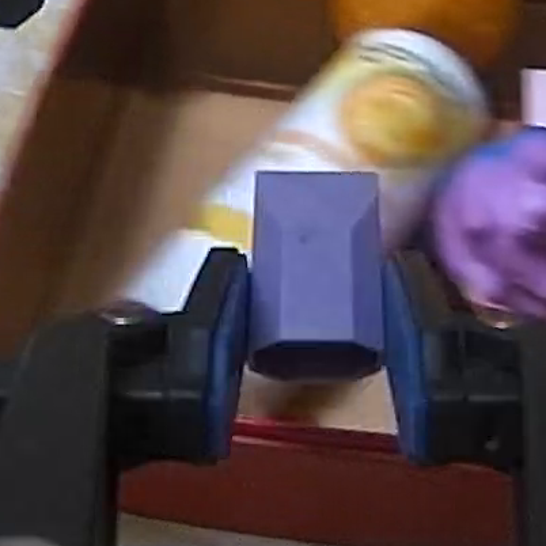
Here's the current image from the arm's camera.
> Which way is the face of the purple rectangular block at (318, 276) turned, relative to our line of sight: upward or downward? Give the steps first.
Normal (right, down, forward): [-0.11, -0.36, -0.93]
Result: Upward.
